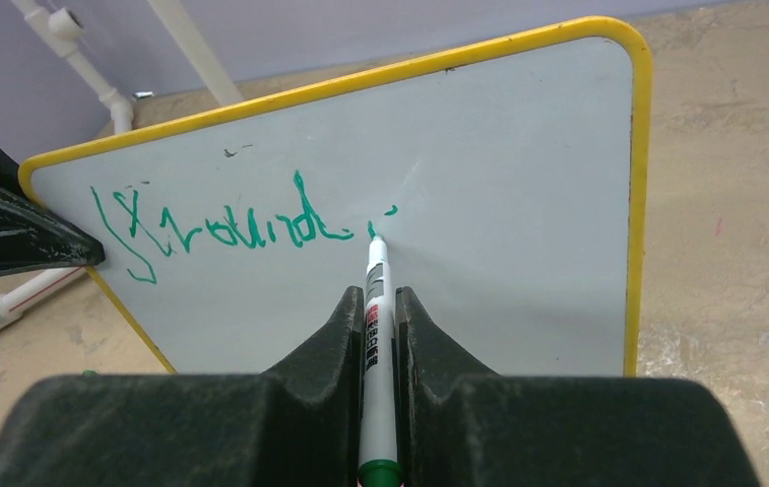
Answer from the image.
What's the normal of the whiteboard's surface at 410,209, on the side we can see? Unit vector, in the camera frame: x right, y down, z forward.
(-0.25, 0.53, -0.81)

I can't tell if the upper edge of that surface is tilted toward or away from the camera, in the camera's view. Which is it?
Toward.

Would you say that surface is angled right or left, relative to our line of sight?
Left.

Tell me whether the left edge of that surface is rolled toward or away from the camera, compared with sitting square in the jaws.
Away.

